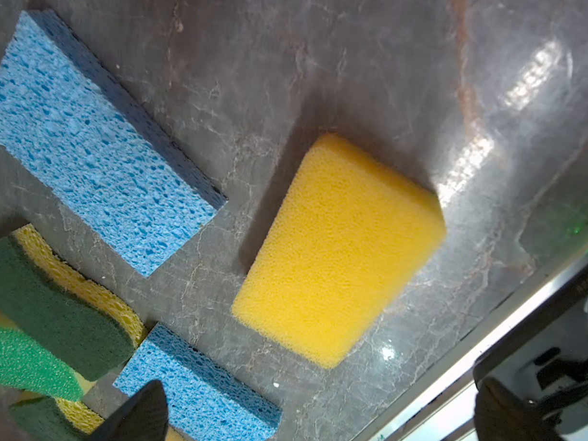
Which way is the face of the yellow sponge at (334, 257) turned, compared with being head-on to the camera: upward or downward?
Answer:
Down
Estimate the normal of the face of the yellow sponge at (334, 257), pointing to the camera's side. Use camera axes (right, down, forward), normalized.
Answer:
x=-0.26, y=0.47, z=-0.84
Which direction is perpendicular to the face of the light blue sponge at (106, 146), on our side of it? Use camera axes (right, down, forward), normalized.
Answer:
x=-0.26, y=0.48, z=-0.84
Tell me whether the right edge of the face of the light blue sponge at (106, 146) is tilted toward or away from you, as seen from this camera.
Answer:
Toward
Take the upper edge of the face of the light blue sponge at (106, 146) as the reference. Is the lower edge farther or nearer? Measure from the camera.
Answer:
Farther
